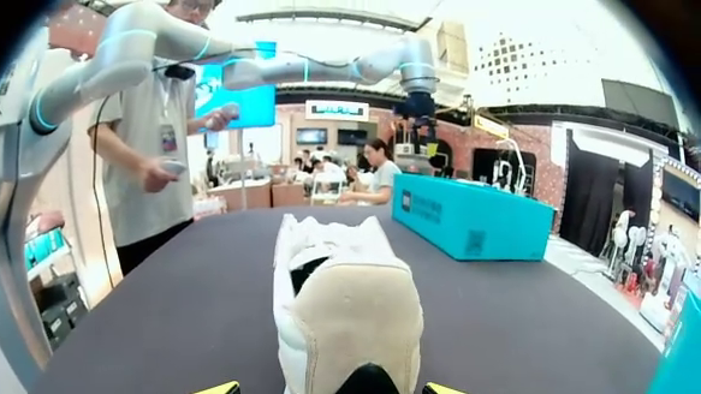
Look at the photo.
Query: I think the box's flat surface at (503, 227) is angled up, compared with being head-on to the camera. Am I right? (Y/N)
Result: N
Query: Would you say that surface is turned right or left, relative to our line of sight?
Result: right
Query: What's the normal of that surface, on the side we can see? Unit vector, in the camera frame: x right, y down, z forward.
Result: [0.22, 0.12, -0.97]
